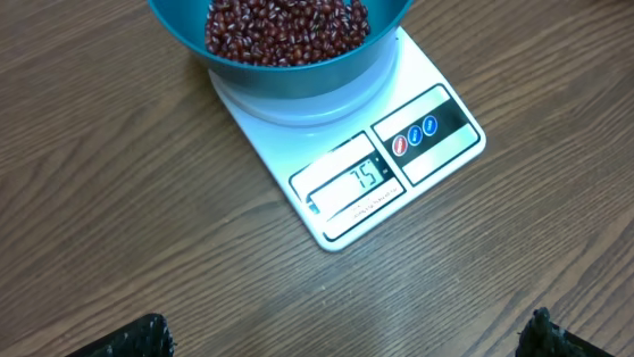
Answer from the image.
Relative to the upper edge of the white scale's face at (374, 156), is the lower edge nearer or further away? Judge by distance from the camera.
Nearer.

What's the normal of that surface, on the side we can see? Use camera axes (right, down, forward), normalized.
[-0.01, -0.24, -0.97]

